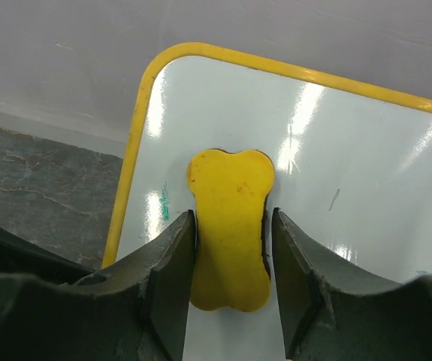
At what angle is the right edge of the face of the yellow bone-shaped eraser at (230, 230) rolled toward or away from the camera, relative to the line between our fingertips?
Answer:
1° toward
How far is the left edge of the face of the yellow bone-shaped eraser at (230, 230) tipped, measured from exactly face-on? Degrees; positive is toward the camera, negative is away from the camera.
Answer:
-3
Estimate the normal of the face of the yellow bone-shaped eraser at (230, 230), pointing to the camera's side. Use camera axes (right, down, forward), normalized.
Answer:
[-0.09, -0.03, -1.00]
